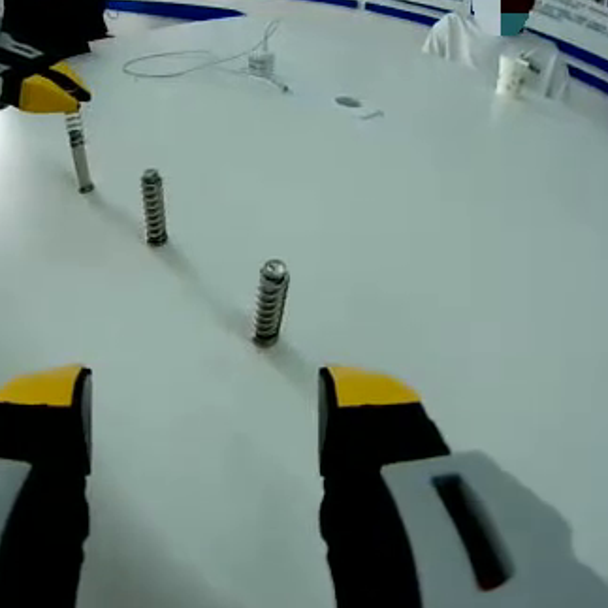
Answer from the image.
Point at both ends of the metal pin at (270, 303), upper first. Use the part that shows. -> (276, 260) and (264, 345)
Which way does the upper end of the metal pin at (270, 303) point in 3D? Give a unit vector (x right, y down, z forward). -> (0.14, -0.67, -0.73)
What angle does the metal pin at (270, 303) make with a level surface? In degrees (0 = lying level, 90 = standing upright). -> 88 degrees
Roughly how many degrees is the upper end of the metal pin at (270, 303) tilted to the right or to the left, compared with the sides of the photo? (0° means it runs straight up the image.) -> 8 degrees to the right
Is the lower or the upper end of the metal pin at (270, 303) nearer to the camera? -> The upper end
